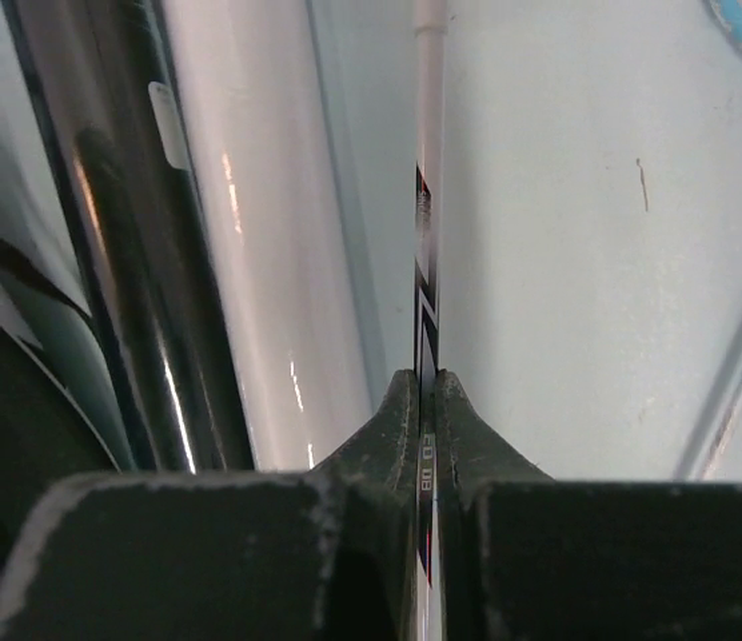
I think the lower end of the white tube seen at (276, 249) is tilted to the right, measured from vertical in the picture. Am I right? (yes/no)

Yes.

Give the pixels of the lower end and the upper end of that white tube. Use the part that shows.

(316, 465) and (231, 0)

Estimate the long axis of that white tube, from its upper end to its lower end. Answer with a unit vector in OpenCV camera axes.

[0.16, 0.98, 0.12]

